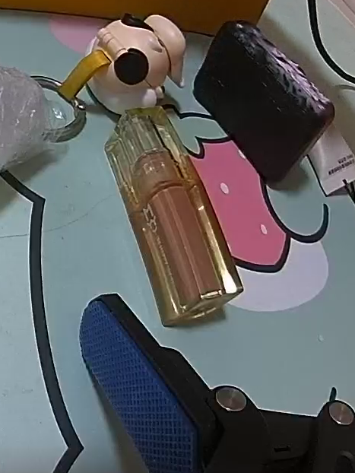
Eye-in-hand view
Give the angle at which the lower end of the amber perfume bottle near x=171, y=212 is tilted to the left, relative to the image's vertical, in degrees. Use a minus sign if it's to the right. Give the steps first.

Ends: lower x=205, y=316; upper x=127, y=111
Result: -21

